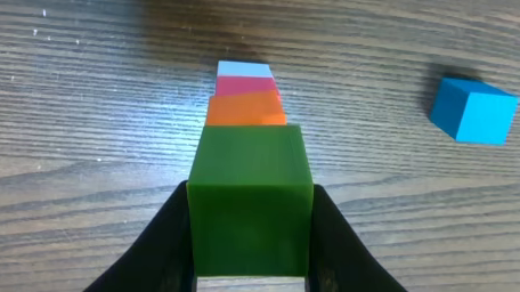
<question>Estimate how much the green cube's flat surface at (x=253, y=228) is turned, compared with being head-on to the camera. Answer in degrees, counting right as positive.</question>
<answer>1</answer>
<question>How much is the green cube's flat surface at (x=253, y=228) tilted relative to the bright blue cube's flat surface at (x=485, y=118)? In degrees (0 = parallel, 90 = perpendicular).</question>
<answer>2°.</answer>
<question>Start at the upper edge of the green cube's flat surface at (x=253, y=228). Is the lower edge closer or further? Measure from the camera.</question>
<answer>Further.</answer>
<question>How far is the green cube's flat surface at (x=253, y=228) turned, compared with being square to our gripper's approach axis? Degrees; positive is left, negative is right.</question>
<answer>-5</answer>
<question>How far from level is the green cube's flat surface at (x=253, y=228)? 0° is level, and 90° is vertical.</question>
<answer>4°.</answer>
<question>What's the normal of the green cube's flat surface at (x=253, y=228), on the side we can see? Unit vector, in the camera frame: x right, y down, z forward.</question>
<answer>[0.03, 0.36, -0.93]</answer>
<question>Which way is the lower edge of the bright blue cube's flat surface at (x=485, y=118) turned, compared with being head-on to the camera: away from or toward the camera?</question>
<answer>Away from the camera.</answer>
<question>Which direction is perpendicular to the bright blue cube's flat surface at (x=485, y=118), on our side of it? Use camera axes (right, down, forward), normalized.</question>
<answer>[0.03, 0.40, -0.91]</answer>
